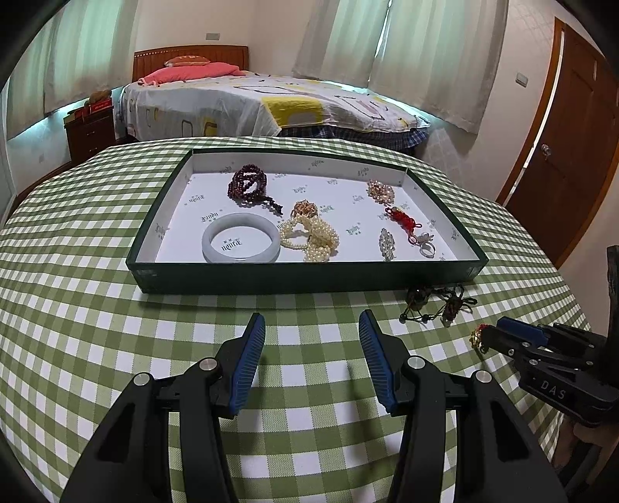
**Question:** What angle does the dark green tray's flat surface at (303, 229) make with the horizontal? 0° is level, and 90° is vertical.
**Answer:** 0 deg.

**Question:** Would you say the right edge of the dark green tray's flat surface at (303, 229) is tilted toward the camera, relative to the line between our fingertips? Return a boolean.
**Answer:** False

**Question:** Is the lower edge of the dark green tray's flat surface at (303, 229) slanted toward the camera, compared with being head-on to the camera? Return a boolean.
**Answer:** True

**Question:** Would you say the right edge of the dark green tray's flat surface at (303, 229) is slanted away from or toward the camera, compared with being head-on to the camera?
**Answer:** Away.

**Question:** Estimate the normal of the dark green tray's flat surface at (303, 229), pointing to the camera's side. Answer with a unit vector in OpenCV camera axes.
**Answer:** x=0.17, y=-0.71, z=-0.68

